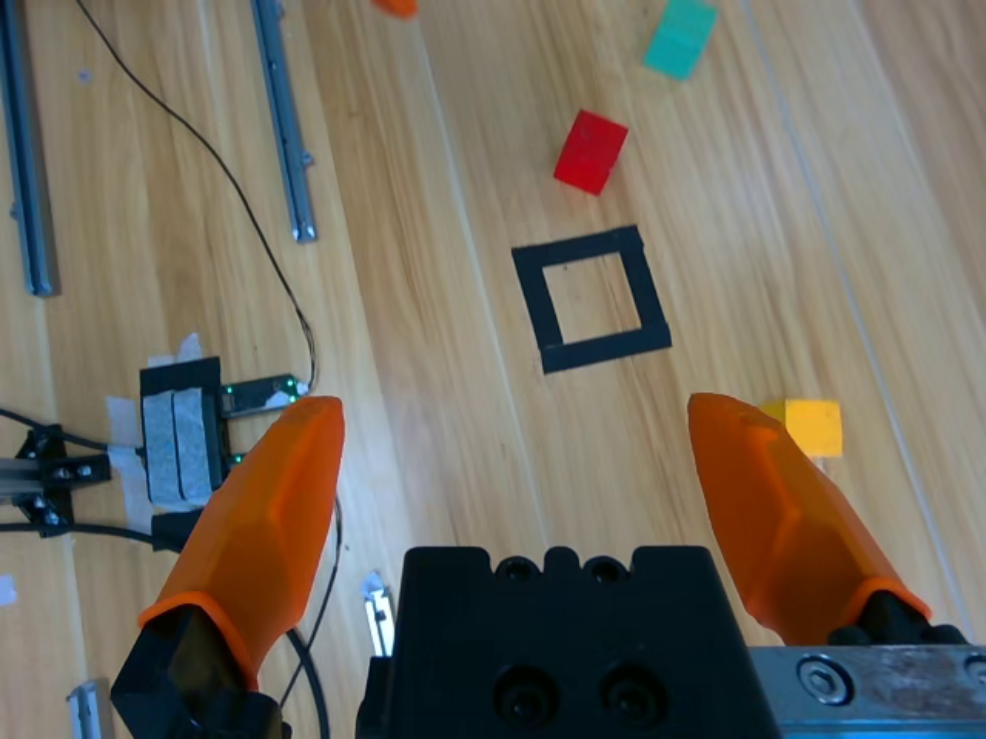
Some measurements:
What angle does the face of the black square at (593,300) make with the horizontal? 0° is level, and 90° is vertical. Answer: 0°
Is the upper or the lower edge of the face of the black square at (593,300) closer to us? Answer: the lower edge
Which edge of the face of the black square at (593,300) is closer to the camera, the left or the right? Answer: the left edge
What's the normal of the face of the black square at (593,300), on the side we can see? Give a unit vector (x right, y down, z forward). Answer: (0.07, -0.20, -0.98)
